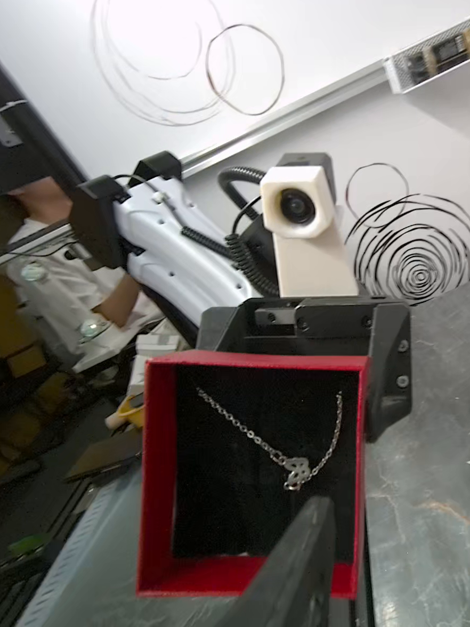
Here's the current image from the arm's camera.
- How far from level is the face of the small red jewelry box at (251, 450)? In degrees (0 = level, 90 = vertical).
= 61°
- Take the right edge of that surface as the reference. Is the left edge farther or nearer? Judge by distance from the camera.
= farther
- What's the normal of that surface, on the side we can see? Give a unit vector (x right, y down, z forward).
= x=-0.39, y=0.00, z=-0.92
